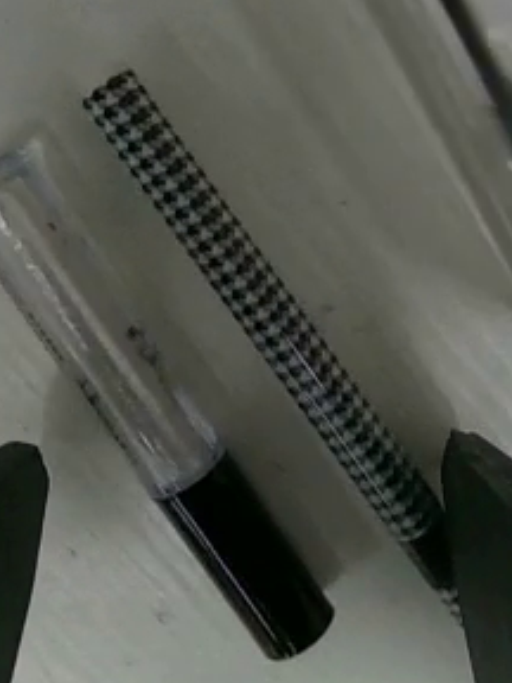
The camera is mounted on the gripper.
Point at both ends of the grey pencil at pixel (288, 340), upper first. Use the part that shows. (102, 84) and (475, 597)
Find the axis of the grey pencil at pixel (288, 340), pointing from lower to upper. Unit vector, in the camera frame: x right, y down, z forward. [-0.58, -0.79, -0.19]
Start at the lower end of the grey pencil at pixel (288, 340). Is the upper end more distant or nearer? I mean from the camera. Nearer.
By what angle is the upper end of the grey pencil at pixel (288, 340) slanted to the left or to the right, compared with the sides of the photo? To the left by 36°.
